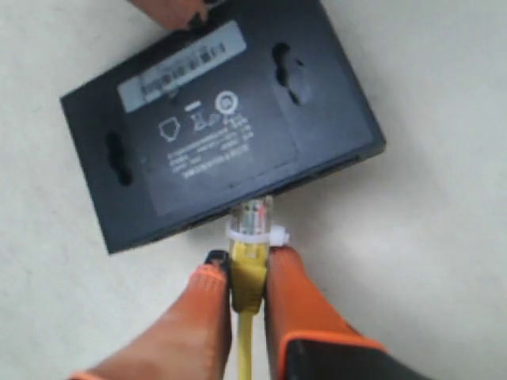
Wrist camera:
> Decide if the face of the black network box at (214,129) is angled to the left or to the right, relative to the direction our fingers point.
to the left
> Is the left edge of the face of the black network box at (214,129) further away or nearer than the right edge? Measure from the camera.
further away
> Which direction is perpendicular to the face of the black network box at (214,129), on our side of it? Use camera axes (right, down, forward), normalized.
(-0.29, 0.07, -0.95)
